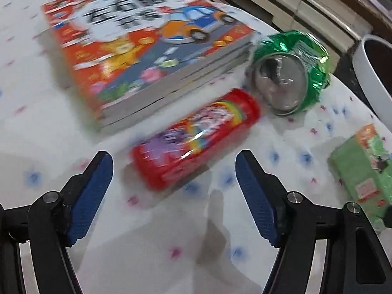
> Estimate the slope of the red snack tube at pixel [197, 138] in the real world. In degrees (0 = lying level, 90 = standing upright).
1°
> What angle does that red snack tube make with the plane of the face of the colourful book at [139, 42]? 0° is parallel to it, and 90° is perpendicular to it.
3°
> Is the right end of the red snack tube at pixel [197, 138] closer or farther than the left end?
farther
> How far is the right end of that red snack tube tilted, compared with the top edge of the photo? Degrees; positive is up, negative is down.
34
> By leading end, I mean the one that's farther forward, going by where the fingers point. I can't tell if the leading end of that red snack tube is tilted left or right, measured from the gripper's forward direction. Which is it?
right
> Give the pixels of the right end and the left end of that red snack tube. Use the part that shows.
[254, 98] and [139, 175]
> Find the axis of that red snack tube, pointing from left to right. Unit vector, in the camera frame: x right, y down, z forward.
[0.77, -0.53, 0.35]
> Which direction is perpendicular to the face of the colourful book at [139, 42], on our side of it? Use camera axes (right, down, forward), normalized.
[0.18, -0.42, -0.89]
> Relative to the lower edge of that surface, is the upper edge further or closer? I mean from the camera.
further
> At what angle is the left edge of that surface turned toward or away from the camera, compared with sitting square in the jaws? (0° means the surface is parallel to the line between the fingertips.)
4° toward the camera
